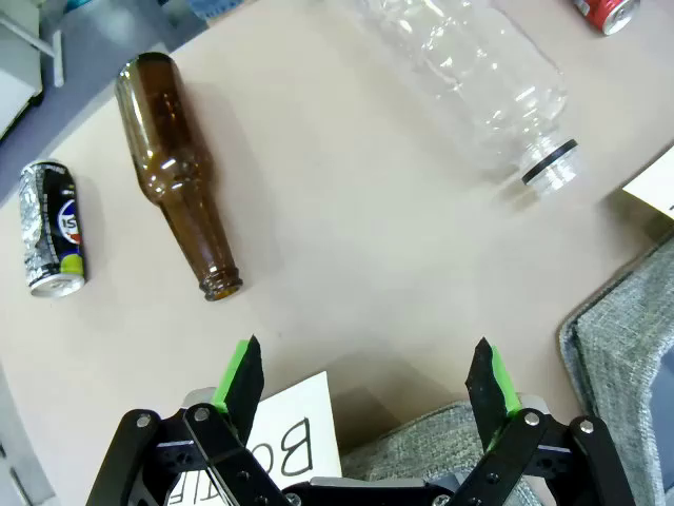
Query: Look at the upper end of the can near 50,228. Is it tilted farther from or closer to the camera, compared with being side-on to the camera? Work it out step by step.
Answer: Ends: upper 48,159; lower 59,296
Axis, lower to upper (right, down, forward): x=-0.31, y=-0.94, z=0.16
Result: Farther
